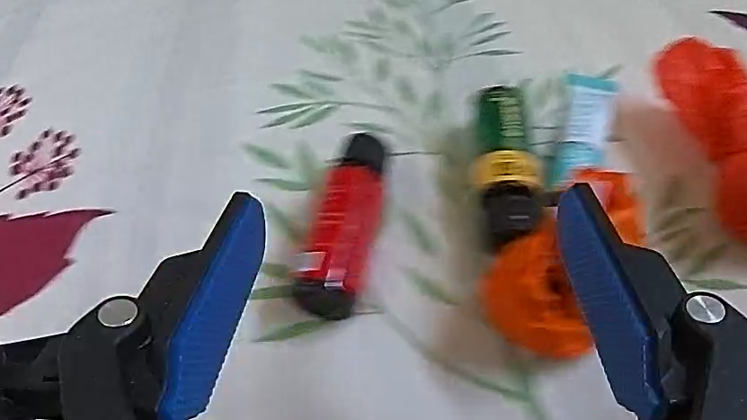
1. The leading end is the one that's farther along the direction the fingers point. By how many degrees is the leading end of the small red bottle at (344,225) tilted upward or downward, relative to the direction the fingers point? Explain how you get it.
Ends: upper (370,134); lower (318,316)
Axis, lower to upper (right, down, forward): [0.19, -0.77, 0.61]
Fingers: [0.05, -0.51, 0.86]
Result: 20° upward
